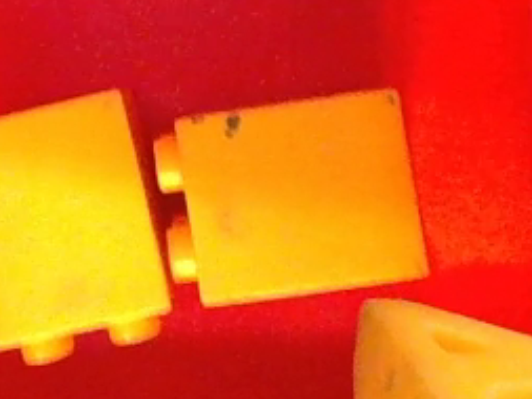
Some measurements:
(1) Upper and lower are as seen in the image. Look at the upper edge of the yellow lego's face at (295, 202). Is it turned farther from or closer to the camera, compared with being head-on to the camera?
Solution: closer
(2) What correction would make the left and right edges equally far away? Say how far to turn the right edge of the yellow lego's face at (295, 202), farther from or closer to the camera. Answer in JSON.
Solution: {"turn": "closer", "degrees": 5}
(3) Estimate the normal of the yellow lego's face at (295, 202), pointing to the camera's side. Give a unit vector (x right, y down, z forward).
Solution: (0.05, 0.15, -0.99)
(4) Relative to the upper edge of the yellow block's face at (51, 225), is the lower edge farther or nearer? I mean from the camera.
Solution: farther
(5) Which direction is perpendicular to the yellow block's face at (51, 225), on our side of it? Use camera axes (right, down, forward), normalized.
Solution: (0.09, 0.16, -0.98)
